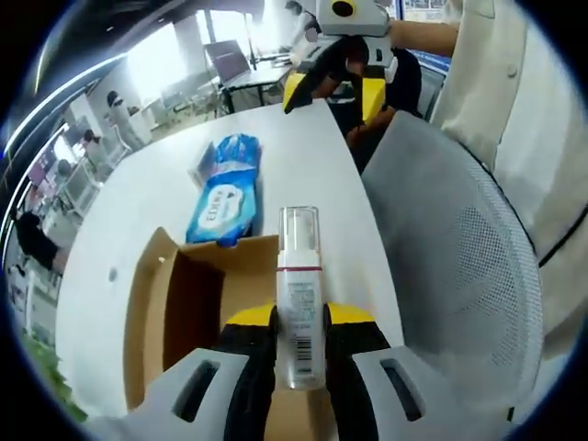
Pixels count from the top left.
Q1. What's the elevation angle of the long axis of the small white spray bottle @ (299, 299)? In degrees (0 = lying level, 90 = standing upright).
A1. 12°.

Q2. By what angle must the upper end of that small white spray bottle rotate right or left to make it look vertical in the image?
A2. Turn it 2° right.

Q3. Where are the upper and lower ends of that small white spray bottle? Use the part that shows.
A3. (297, 207) and (302, 389)

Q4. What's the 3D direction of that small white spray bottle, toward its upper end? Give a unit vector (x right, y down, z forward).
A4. (-0.01, -0.91, 0.42)

